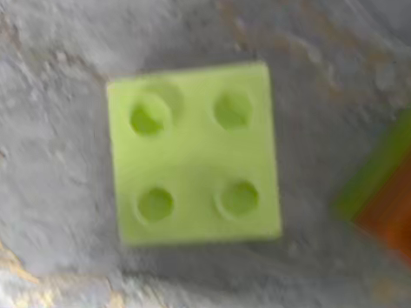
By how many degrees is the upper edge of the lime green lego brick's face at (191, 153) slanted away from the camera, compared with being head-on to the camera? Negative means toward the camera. -3
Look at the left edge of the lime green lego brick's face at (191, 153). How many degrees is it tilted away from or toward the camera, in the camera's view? Toward the camera by 2°.
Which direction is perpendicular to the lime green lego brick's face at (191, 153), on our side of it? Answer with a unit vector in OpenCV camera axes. x=0.05, y=0.06, z=-1.00
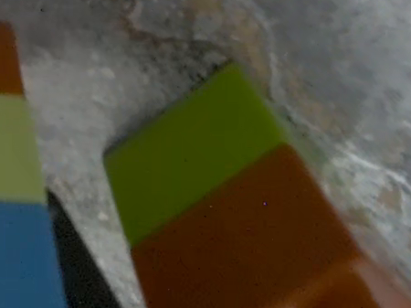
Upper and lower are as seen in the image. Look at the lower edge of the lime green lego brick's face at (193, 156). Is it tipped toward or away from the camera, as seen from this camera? Toward the camera.
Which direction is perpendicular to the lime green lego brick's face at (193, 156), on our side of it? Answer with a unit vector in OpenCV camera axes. x=-0.33, y=-0.20, z=-0.92
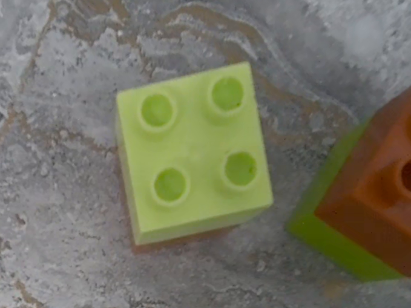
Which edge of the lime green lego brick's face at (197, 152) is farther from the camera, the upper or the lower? The upper edge.
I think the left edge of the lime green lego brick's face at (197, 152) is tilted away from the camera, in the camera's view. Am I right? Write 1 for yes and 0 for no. 0
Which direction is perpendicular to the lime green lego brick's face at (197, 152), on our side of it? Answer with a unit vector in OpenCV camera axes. x=0.19, y=-0.32, z=-0.93
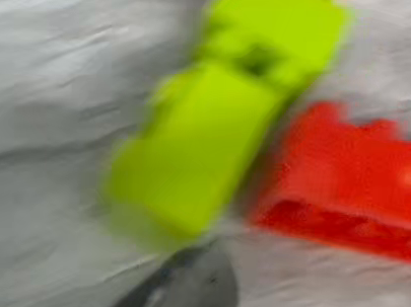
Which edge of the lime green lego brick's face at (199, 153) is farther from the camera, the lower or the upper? The upper edge.
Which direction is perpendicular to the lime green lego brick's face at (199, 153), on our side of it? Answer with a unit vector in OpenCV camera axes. x=0.17, y=-0.27, z=-0.95
